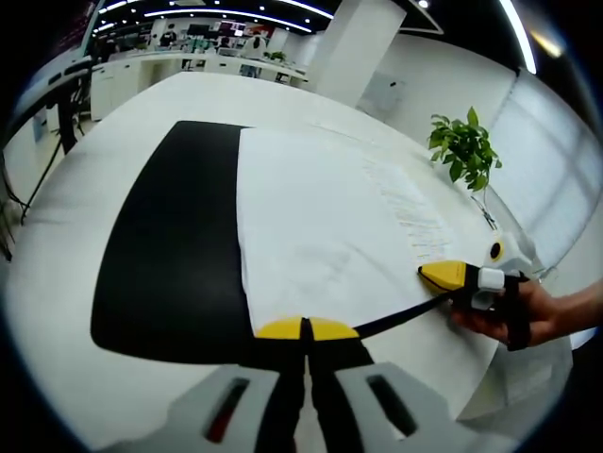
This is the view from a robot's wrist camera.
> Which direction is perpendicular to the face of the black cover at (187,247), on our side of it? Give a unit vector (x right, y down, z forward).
[0.34, -0.65, -0.68]
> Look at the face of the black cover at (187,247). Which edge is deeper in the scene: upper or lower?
Upper.
